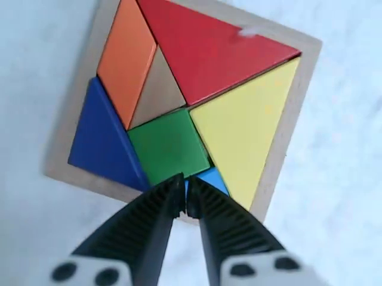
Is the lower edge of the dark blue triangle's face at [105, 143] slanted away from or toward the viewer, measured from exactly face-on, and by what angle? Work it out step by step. Normal (right, down, forward): (-0.03, 0.11, -0.99)
Result: 7 degrees away
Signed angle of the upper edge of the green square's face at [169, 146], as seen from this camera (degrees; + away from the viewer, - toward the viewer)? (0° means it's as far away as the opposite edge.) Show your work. Normal (right, down, forward): (0.03, 0.08, -1.00)
Result: -5
